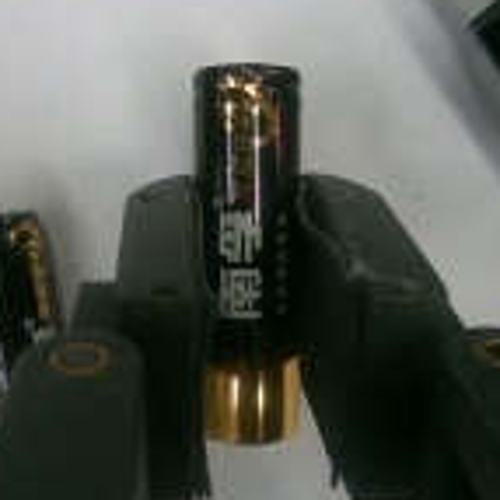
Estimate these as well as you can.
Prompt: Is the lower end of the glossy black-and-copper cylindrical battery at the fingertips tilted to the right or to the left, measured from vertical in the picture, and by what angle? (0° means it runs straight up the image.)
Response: 2° right

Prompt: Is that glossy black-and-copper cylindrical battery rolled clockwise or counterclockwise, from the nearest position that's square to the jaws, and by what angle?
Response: 3° CCW

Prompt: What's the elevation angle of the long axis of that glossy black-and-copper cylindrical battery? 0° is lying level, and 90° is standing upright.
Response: 5°

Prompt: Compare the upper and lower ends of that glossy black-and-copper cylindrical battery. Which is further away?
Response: lower

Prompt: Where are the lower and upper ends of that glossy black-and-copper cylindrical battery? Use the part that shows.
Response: (254, 442) and (242, 64)

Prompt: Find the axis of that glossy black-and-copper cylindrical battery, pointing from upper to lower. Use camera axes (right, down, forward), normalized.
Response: (0.03, 0.99, 0.13)

